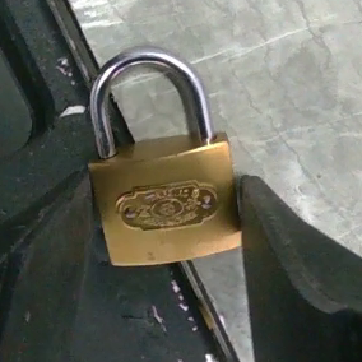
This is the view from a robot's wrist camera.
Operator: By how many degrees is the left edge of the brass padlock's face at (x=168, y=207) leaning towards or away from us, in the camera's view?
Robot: away from us by 2°
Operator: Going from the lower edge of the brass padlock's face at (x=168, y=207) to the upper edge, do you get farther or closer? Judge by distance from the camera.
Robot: closer
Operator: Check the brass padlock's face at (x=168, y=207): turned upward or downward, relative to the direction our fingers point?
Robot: upward
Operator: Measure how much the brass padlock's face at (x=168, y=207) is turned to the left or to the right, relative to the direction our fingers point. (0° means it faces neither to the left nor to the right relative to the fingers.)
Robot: 0°
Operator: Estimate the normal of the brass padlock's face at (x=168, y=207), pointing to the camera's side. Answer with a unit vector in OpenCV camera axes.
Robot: x=-0.02, y=0.36, z=-0.93
